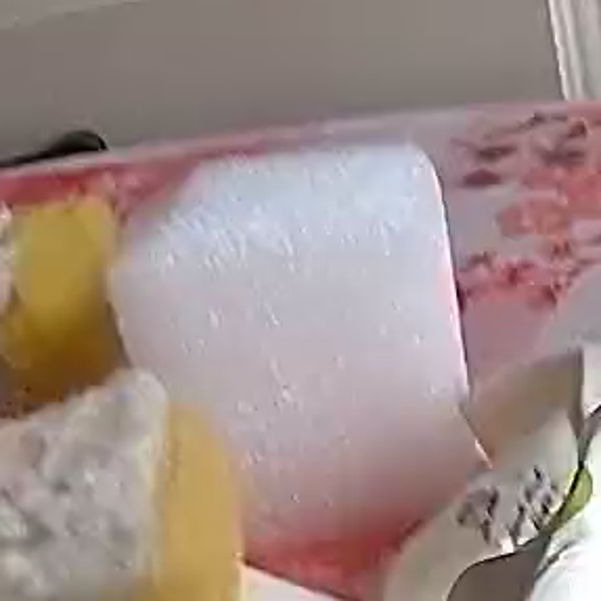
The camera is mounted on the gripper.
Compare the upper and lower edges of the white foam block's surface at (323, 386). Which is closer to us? the upper edge
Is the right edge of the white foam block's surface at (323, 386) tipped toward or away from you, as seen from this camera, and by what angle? away from me by 2°
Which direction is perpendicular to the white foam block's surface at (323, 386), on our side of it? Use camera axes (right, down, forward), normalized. (0.01, 0.44, -0.90)
